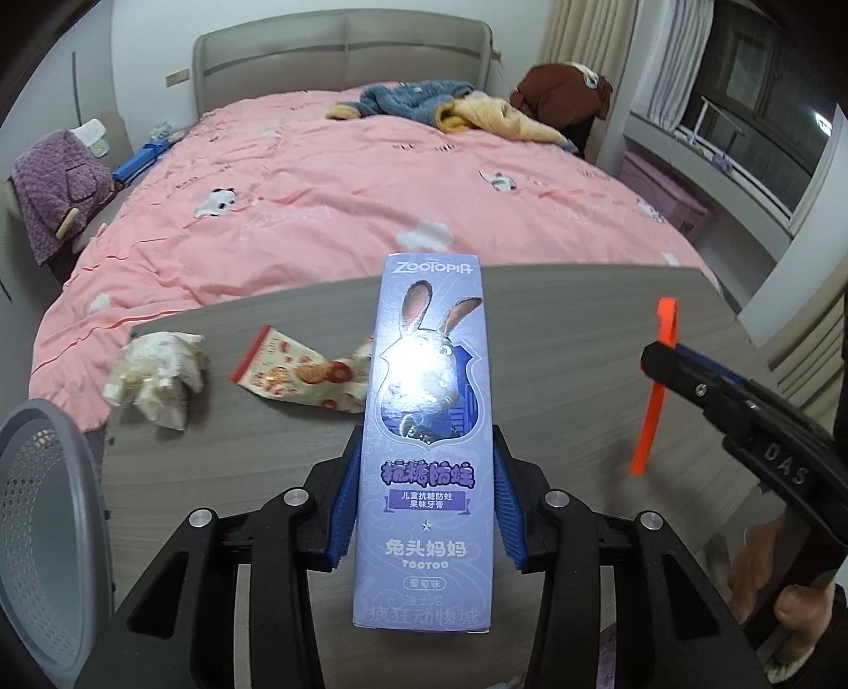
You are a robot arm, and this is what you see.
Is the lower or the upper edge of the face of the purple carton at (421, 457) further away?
The upper edge.

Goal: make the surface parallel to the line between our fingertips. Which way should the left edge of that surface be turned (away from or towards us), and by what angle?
0 degrees.

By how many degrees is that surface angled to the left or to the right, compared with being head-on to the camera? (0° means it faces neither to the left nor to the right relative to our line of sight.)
0 degrees.

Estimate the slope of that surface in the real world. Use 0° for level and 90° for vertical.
8 degrees.

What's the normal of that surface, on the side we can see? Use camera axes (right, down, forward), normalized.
(0.00, -0.52, -0.85)

